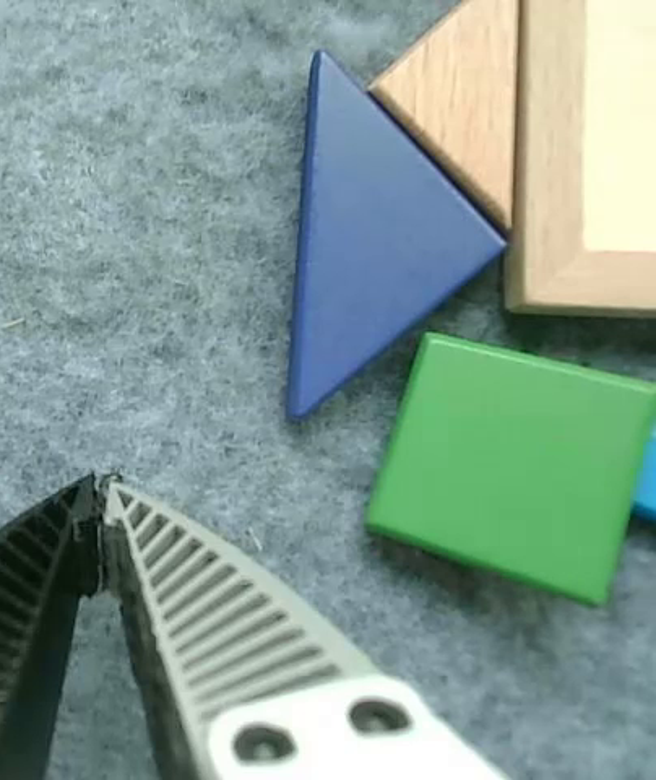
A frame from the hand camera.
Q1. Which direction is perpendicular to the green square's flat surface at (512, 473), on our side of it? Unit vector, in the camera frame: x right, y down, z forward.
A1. [-0.10, -0.19, -0.98]

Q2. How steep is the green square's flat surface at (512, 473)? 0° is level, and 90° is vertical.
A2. 17°

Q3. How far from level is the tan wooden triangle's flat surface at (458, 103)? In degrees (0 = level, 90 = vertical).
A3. 0°

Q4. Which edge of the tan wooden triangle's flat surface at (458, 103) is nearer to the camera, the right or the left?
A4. Left

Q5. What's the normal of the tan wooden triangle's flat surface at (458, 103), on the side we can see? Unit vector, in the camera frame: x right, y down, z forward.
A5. [0.16, -0.07, -0.98]

